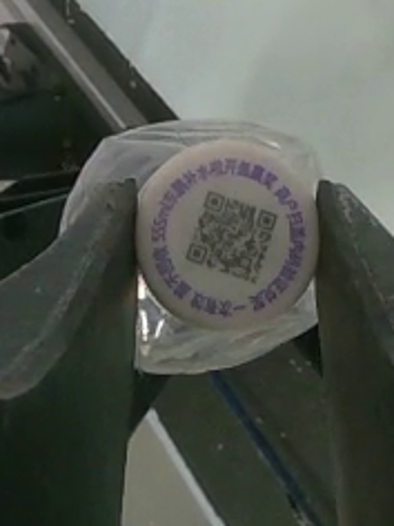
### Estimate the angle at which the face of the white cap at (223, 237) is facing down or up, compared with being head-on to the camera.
4 deg up.

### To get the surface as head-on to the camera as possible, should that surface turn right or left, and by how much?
Turn it 2 deg left.

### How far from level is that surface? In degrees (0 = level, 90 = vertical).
53 deg.

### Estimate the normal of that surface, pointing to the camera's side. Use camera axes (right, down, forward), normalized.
[0.01, -0.05, -1.00]

